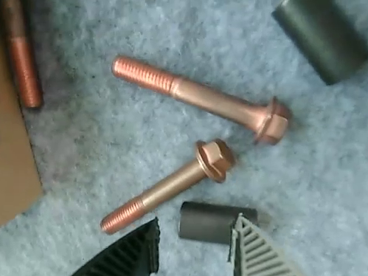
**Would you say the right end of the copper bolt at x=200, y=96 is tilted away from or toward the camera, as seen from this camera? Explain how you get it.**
Ends: right x=286, y=129; left x=113, y=63
Axis, left to right (right, down, forward): [0.92, 0.37, -0.16]
Result: toward the camera

